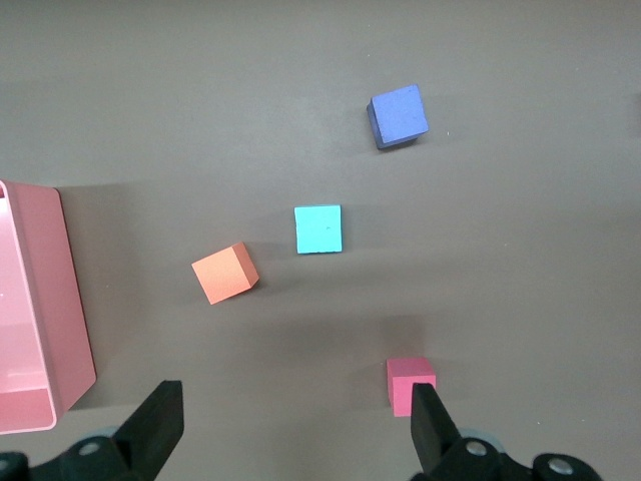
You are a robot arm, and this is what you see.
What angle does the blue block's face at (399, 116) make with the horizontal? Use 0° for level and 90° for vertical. 6 deg
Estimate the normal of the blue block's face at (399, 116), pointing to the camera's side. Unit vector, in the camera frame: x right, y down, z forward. (-0.08, 0.21, -0.97)
